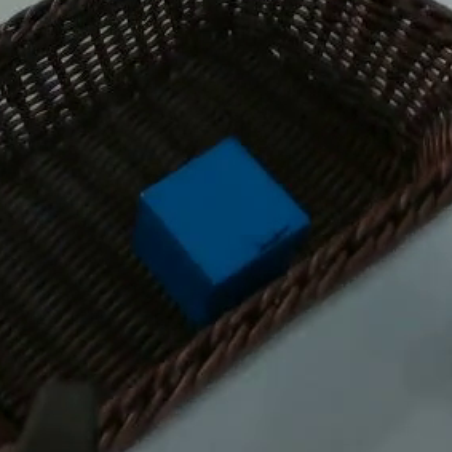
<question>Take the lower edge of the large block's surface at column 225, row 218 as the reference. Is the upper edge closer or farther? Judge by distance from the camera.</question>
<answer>farther</answer>
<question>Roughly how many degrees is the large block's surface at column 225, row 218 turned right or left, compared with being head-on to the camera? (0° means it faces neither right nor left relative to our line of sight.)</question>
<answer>right by 9°</answer>
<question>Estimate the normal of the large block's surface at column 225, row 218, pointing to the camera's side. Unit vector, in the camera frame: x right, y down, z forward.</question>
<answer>(0.14, -0.51, -0.85)</answer>
